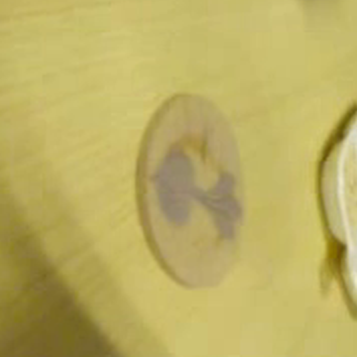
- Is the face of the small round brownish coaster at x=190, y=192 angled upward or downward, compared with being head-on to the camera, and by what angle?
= 7 deg up.
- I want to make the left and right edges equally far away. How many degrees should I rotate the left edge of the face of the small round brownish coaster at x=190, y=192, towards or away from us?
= Turn it 59 deg away from us.
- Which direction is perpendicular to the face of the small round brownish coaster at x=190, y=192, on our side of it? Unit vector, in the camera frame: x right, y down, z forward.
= x=0.85, y=-0.06, z=-0.52
